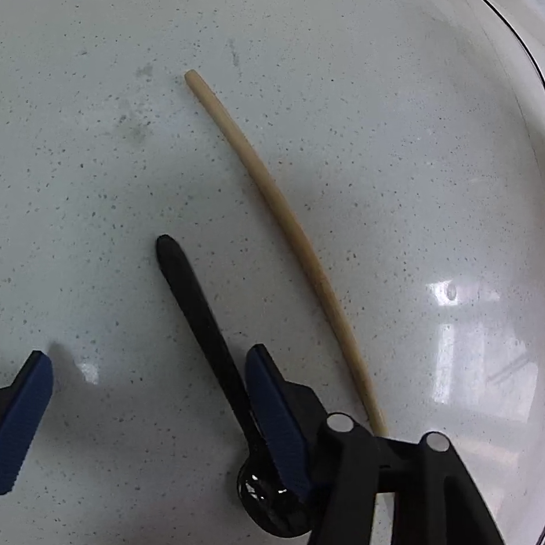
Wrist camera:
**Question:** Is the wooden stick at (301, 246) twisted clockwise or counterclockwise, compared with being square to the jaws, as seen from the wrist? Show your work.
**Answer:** Ends: upper (189, 70); lower (382, 436)
Axis, lower to upper (right, down, forward): x=-0.47, y=-0.88, z=-0.03
Fingers: x=-0.33, y=-0.27, z=0.90
Result: Counterclockwise.

